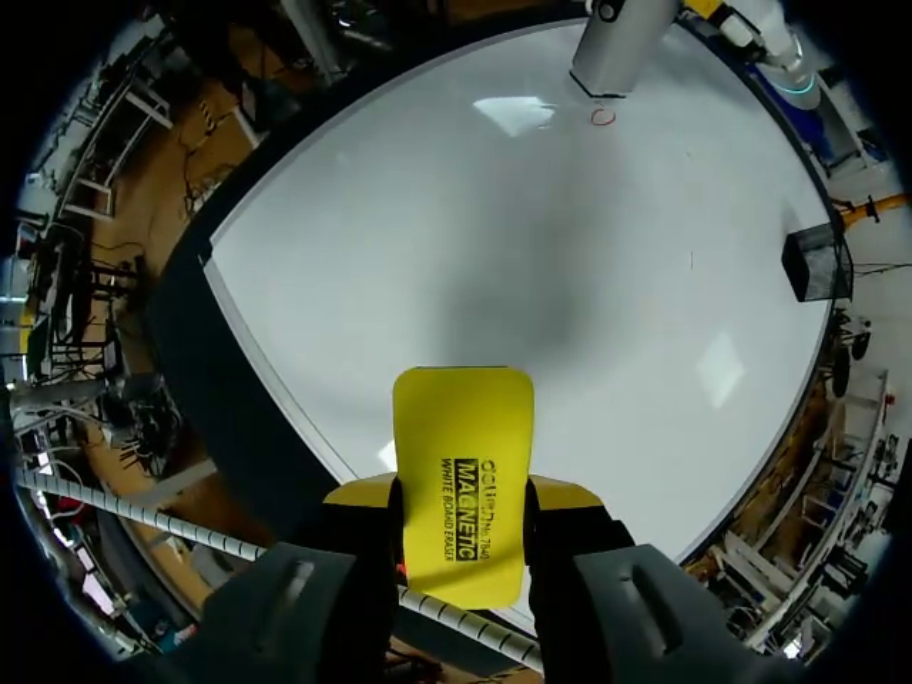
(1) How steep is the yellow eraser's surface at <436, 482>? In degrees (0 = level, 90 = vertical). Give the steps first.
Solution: Normal (right, down, forward): x=-0.05, y=-0.10, z=-0.99
Up: x=-0.04, y=0.00, z=-1.00
Result: 6°
